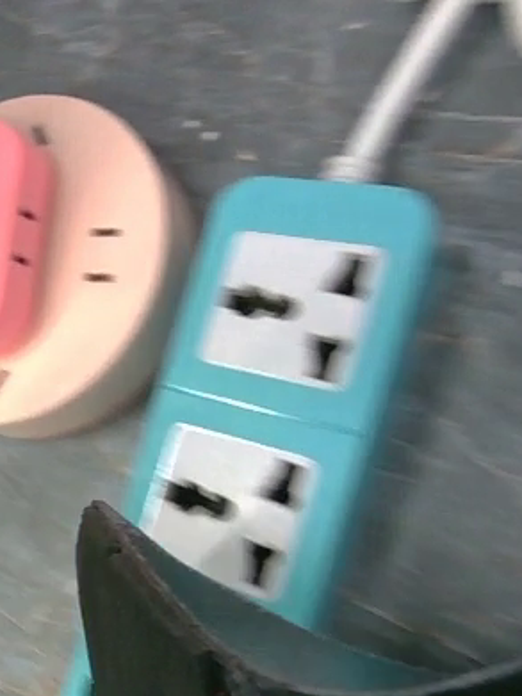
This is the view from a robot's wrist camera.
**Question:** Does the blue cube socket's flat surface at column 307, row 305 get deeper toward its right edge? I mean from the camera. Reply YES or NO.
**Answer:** NO

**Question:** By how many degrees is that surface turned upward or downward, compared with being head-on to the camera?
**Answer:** 16° upward

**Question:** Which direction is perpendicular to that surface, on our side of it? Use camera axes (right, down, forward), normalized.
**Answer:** (-0.22, -0.23, -0.95)

